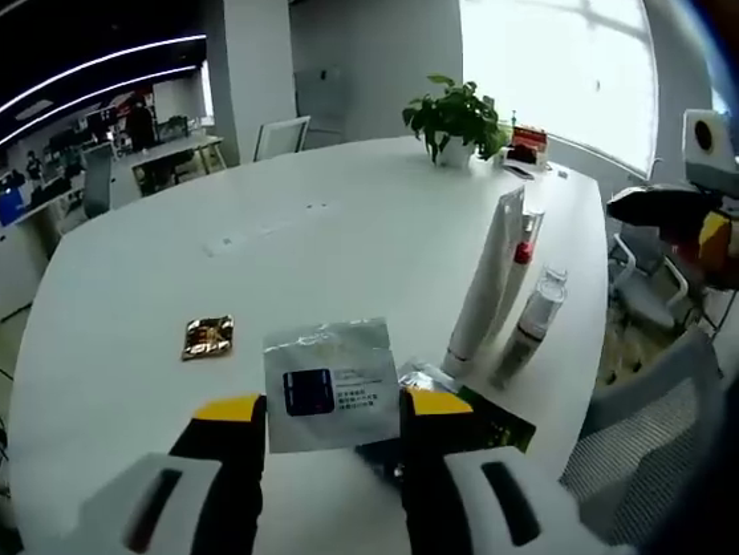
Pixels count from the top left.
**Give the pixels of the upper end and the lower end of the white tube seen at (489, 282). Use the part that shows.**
(515, 184) and (449, 375)

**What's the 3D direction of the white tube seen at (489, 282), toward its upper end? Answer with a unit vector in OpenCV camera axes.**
[0.06, -0.81, -0.59]

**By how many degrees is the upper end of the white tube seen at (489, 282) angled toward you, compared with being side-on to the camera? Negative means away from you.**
36

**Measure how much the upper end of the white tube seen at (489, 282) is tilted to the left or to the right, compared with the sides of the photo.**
19° right

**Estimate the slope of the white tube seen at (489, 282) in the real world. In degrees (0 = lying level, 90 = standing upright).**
89°

